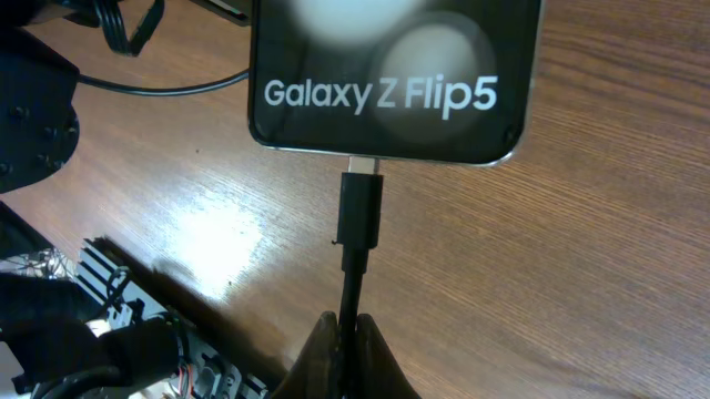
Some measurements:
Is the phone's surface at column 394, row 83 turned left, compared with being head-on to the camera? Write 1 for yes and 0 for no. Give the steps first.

Normal (right, down, forward): [-0.42, 0.04, -0.91]
Result: 1

